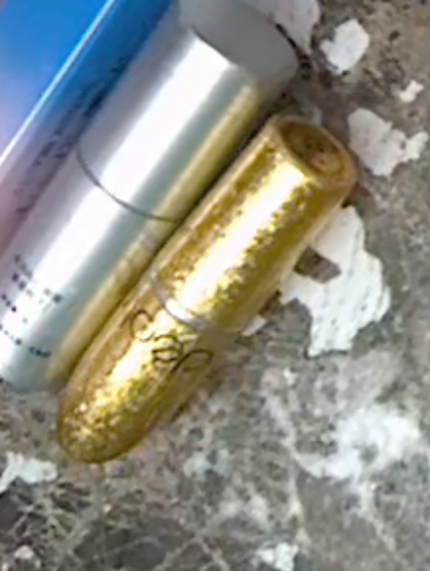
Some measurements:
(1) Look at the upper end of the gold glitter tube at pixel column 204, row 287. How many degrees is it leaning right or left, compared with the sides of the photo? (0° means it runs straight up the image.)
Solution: right by 38°
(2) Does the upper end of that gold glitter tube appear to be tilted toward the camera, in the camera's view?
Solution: yes
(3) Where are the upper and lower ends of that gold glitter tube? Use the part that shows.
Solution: column 327, row 131 and column 71, row 457
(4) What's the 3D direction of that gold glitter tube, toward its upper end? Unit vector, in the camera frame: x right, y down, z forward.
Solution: x=0.54, y=-0.68, z=-0.50
